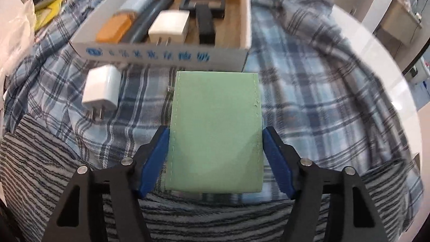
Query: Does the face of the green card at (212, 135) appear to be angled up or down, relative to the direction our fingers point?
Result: up
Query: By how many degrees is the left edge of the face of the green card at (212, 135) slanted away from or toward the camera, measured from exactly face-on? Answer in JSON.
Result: {"direction": "away", "degrees": 2}
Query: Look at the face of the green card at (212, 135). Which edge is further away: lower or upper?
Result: upper
